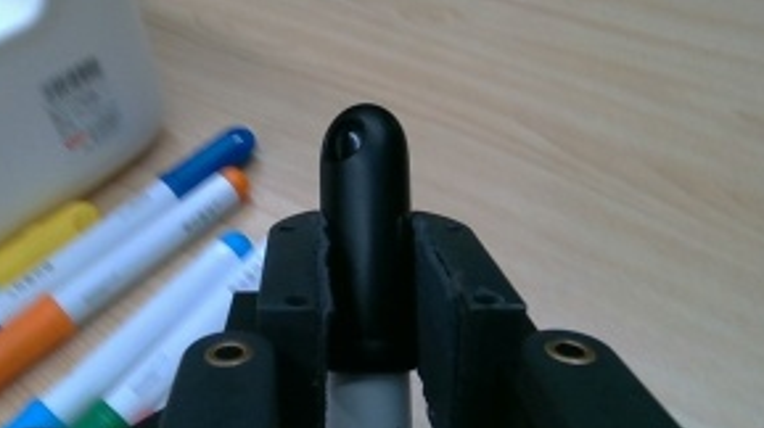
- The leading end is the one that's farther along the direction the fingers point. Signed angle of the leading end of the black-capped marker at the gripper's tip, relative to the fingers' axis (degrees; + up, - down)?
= 59
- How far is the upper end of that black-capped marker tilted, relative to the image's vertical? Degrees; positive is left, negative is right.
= 4
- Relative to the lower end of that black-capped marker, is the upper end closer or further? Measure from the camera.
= Further
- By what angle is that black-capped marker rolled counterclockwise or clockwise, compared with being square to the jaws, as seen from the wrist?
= 3° counterclockwise
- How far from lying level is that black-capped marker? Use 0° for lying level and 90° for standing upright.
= 27°
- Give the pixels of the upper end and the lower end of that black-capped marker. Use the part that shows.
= <363, 104> and <380, 371>
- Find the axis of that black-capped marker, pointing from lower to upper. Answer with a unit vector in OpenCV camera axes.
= (-0.07, -0.97, 0.23)
